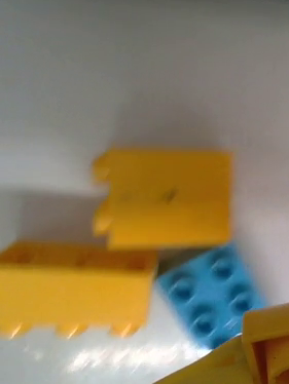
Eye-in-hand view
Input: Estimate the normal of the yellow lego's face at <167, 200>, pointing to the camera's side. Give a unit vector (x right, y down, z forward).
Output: [-0.08, 0.14, -0.99]
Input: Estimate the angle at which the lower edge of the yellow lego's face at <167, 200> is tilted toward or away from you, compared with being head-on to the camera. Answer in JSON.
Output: {"direction": "away", "degrees": 9}
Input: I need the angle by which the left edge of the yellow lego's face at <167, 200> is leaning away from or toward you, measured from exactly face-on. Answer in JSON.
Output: {"direction": "away", "degrees": 2}
